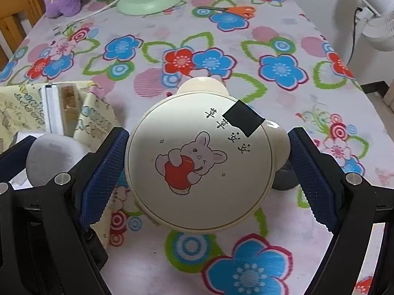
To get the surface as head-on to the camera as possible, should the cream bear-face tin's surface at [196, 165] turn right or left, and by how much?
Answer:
turn it right by 5°
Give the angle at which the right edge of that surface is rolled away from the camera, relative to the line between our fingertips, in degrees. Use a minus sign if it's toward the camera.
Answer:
-3
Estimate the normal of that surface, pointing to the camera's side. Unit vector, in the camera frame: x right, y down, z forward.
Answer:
[-0.09, -0.19, -0.98]
